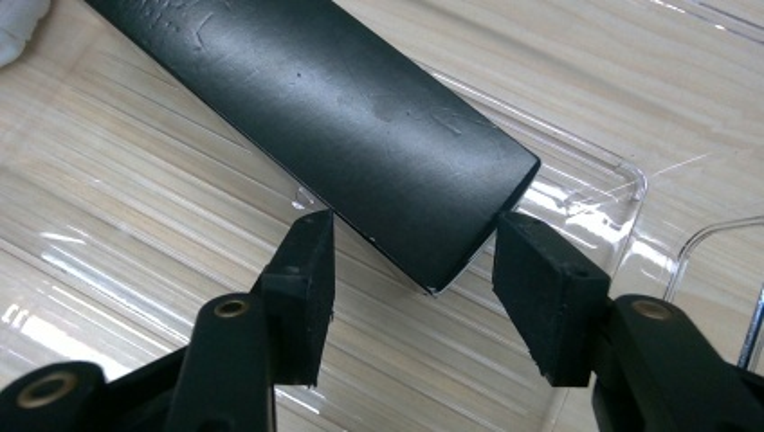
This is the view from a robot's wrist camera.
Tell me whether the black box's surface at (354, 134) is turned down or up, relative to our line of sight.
Up.
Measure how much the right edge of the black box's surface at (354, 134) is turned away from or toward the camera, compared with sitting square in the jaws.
Toward by 1°.
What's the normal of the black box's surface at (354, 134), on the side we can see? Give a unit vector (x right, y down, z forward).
[0.00, -0.13, -0.99]
